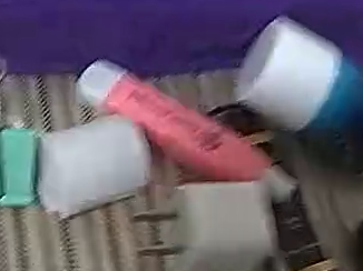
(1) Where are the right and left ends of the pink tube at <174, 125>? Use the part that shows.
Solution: <262, 183> and <84, 68>
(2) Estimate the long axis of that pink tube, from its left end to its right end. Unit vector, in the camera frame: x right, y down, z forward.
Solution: (0.83, 0.53, -0.17)
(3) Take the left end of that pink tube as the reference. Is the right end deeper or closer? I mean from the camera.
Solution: closer
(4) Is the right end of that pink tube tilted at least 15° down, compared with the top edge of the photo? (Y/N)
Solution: Y
